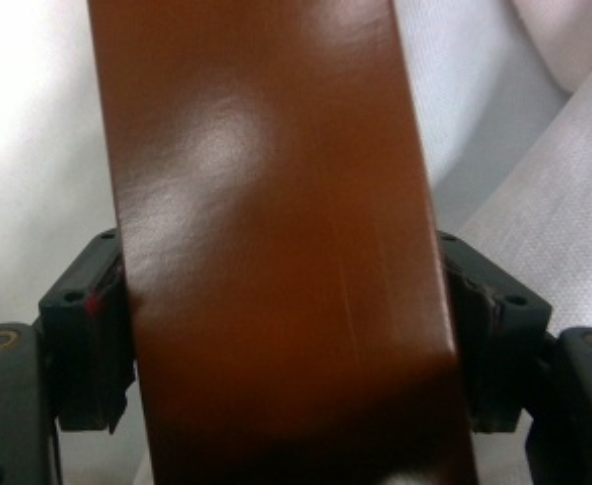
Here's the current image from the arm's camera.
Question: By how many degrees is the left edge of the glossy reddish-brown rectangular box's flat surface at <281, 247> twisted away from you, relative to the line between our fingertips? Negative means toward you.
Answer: 6

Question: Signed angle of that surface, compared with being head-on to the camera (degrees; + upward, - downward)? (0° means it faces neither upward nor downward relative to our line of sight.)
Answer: -1

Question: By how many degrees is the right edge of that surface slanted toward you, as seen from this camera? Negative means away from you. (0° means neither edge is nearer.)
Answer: 0

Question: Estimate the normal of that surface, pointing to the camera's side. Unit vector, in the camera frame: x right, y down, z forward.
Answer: x=0.04, y=0.00, z=-1.00

